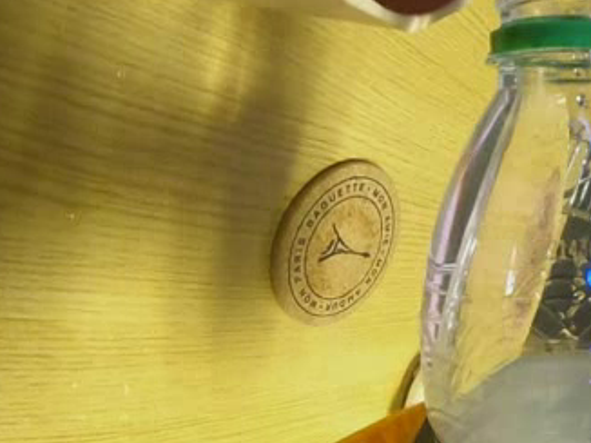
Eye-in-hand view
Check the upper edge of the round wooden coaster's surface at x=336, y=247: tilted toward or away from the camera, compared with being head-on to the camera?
Toward

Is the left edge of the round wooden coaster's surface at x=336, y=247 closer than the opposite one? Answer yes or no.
Yes

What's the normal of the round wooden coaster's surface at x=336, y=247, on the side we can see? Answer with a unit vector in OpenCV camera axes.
[0.67, 0.26, -0.69]

